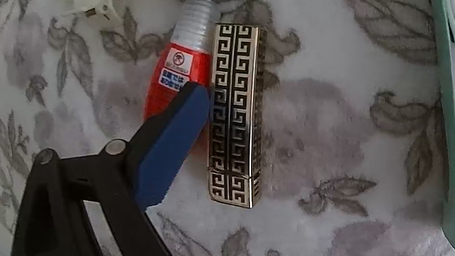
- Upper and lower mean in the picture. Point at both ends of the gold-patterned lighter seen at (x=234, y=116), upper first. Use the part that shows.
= (x=239, y=24) and (x=235, y=207)
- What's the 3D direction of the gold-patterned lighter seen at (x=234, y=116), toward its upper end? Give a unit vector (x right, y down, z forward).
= (0.04, -0.98, -0.18)
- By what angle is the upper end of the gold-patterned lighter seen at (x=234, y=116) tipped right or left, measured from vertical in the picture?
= 1° right
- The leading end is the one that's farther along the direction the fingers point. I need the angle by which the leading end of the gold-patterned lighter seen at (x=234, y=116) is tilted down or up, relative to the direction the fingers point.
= 59° up
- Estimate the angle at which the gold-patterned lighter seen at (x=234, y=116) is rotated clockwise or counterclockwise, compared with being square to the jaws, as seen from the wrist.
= 1° clockwise
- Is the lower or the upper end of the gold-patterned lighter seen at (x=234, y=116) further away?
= lower
